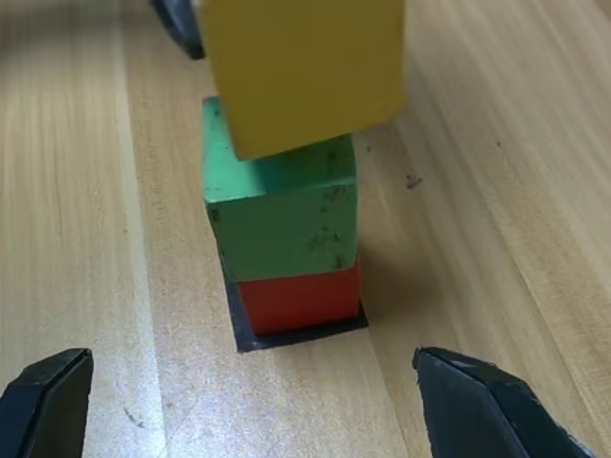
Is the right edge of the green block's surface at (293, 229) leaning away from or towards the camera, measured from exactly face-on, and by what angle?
9° away
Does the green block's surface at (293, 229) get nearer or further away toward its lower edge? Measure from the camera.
Further away
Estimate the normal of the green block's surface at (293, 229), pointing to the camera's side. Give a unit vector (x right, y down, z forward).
(0.11, 0.78, -0.62)
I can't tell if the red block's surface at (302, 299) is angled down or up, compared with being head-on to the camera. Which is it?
Down
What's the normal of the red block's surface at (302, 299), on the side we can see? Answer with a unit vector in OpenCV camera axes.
(0.19, 0.77, -0.61)
